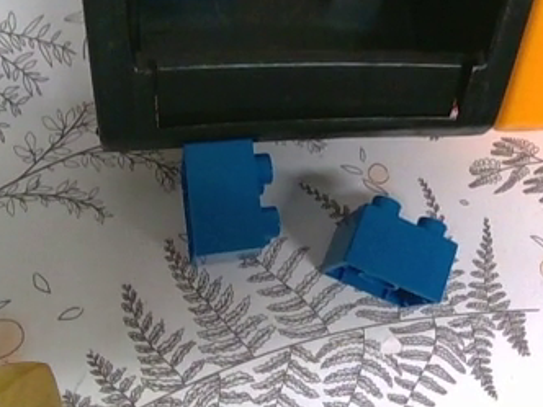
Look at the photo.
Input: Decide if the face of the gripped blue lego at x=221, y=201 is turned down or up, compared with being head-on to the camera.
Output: Up.
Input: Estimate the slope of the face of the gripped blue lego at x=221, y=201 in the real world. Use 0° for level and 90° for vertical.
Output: 1°.
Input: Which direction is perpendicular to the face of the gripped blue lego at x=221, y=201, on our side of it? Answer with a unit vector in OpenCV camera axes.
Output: x=0.13, y=-0.19, z=-0.97
